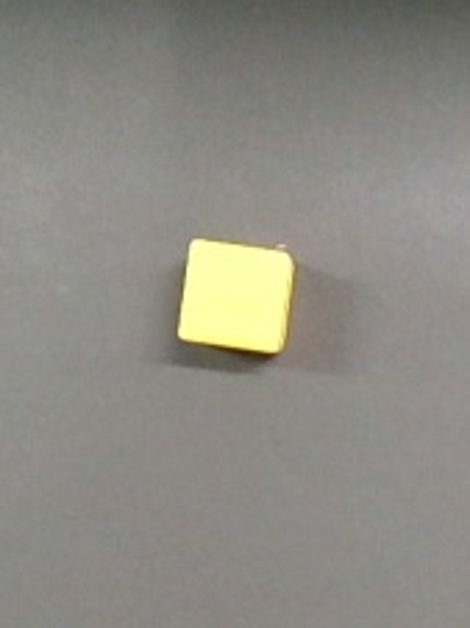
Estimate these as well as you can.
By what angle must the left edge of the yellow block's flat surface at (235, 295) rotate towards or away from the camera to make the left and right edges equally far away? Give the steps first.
Normal (right, down, forward): [-0.06, -0.05, -1.00]
Result: turn it 4 deg towards the camera
